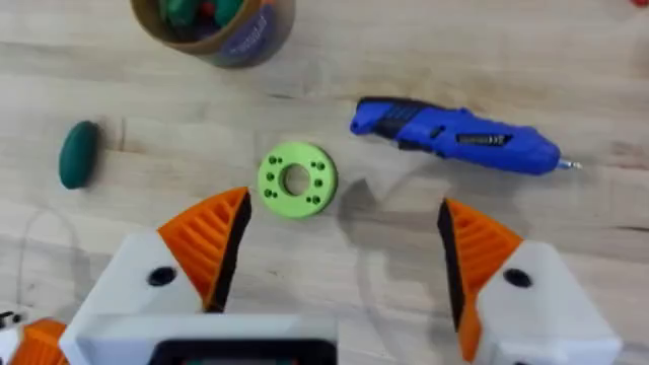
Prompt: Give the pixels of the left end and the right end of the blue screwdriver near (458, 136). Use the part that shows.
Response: (354, 109) and (580, 167)

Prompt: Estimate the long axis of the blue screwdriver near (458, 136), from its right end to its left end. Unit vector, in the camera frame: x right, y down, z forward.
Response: [-0.92, -0.29, 0.27]

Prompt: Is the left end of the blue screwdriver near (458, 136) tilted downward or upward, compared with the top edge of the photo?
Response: upward

